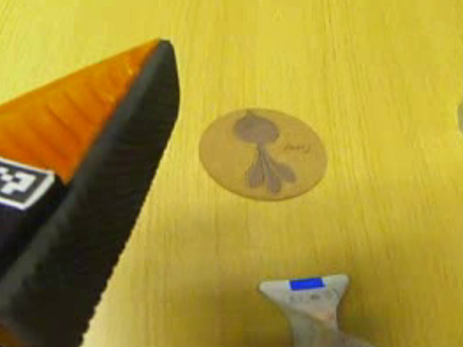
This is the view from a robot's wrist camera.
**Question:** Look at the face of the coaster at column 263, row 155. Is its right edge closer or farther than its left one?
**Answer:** Farther.

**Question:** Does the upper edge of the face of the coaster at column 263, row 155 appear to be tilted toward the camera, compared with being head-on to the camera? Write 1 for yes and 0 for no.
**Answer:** 0

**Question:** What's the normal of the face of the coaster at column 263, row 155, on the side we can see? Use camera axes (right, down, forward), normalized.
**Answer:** [0.17, -0.35, -0.92]

